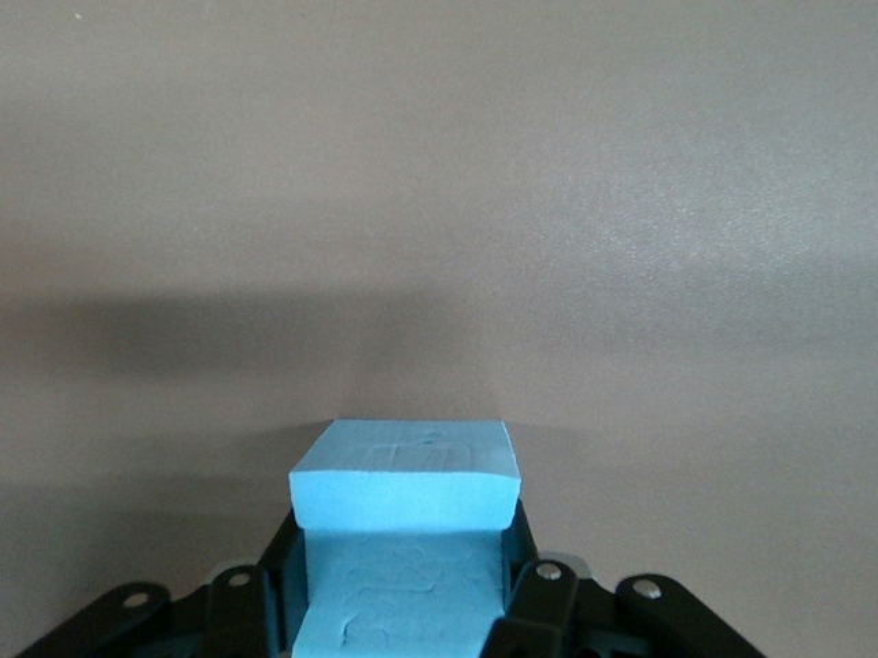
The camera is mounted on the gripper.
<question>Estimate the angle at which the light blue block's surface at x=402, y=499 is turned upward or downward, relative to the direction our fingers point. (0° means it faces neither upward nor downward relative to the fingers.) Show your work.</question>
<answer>Normal (right, down, forward): [-0.03, 0.16, -0.99]
Fingers: [0.00, -0.11, 0.99]
Result: 3° downward</answer>
